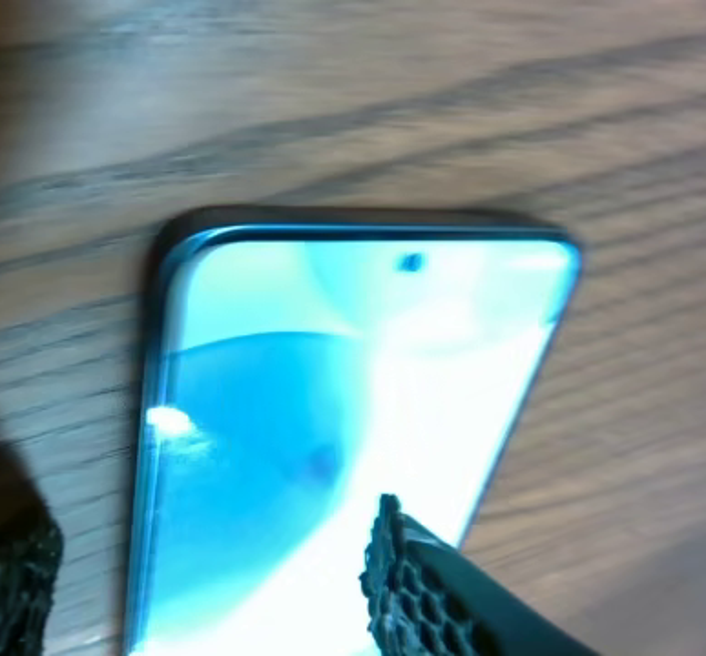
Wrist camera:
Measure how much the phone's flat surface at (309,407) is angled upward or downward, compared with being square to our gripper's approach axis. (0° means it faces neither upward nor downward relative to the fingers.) 5 degrees down
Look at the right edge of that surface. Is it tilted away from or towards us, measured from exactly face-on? away
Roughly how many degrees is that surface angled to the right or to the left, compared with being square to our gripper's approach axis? 18 degrees right
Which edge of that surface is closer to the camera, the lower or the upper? upper
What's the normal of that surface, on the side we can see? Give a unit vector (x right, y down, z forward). [0.48, 0.49, -0.73]
